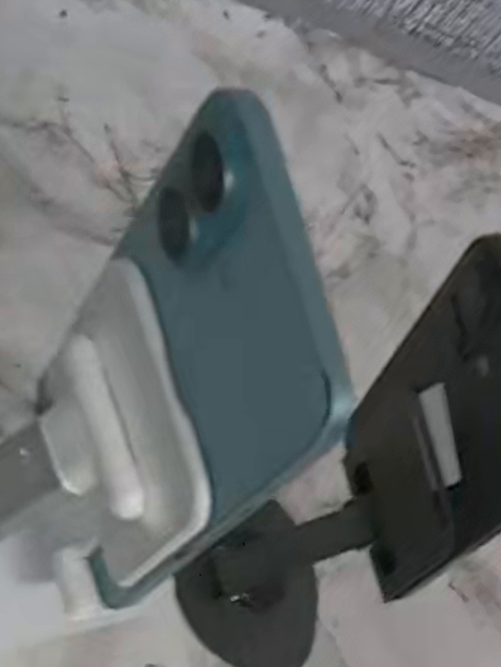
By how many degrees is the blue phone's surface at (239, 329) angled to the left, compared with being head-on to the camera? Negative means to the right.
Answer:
54
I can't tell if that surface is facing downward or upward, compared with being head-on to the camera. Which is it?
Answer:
downward
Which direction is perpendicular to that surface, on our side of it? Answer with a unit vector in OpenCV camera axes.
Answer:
x=-0.80, y=0.11, z=-0.60
